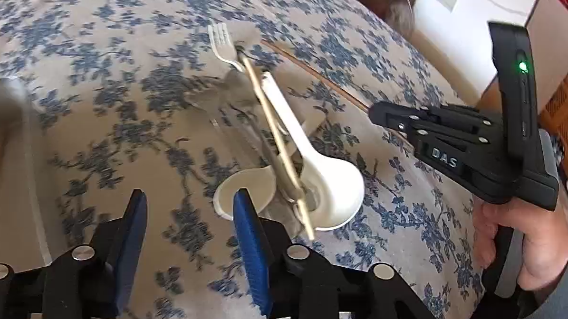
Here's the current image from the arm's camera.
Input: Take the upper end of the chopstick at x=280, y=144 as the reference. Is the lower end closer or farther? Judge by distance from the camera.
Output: Closer.
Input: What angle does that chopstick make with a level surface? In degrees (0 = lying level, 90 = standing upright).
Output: 0 degrees.
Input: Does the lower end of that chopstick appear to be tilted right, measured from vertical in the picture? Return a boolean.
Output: True
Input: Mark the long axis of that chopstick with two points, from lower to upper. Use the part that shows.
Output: x=313, y=240 and x=241, y=50
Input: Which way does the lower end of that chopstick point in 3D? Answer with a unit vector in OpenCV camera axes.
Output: x=0.32, y=0.84, z=-0.45
